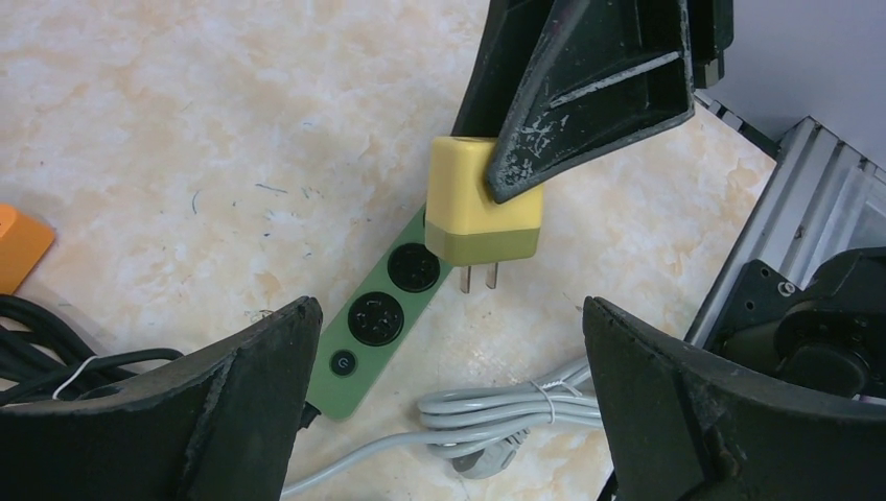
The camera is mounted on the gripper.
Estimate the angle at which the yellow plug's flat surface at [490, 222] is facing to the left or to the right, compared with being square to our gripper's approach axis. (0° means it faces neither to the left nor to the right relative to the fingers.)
28 degrees right
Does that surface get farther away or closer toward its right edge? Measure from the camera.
farther away
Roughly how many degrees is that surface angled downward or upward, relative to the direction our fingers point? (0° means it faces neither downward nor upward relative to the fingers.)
30 degrees up
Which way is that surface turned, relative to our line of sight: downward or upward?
down
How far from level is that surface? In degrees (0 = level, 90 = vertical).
41 degrees
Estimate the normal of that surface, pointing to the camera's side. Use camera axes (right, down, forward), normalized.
x=0.40, y=0.31, z=-0.86
